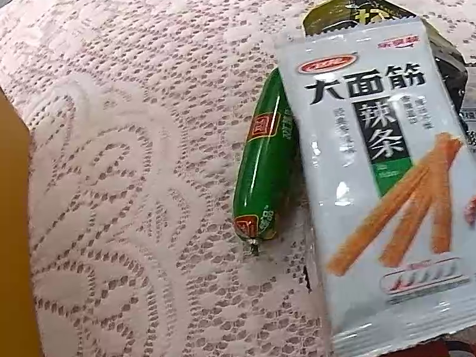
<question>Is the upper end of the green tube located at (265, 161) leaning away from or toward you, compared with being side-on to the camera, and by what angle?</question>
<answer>Away by 28 degrees</answer>
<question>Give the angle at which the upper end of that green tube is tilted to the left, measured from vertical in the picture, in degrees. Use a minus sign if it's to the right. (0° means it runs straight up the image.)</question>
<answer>-9</answer>
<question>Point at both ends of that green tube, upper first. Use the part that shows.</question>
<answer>(282, 70) and (254, 254)</answer>
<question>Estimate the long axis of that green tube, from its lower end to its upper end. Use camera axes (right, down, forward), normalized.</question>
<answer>[0.11, -0.90, 0.42]</answer>
